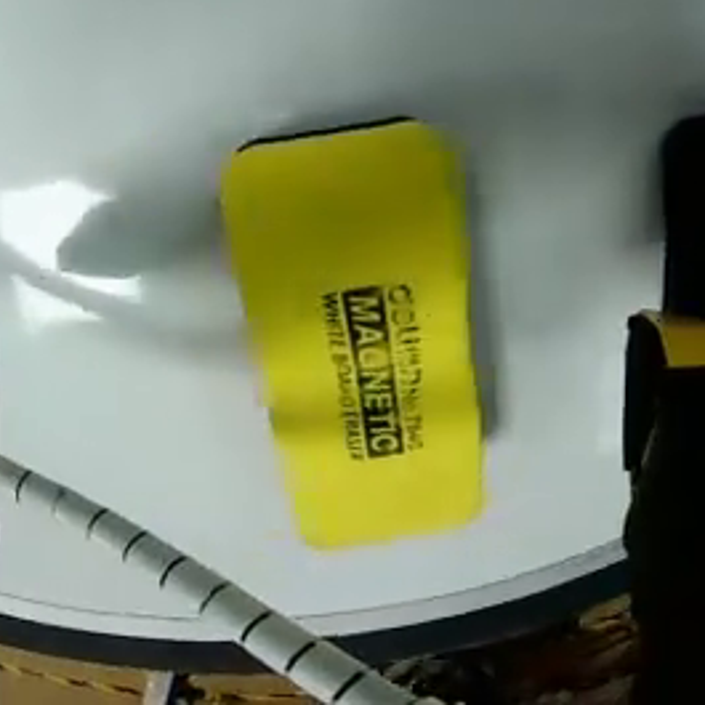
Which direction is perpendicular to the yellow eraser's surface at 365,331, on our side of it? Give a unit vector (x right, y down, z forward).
(0.11, 0.42, -0.90)
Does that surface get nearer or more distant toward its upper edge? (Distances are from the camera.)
Nearer
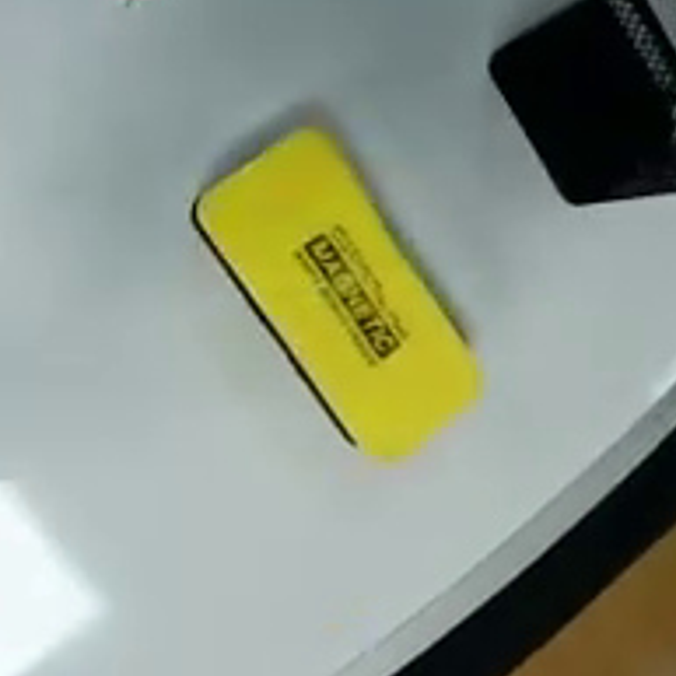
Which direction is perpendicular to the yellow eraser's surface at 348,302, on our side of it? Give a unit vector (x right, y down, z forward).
(0.25, 0.07, -0.97)
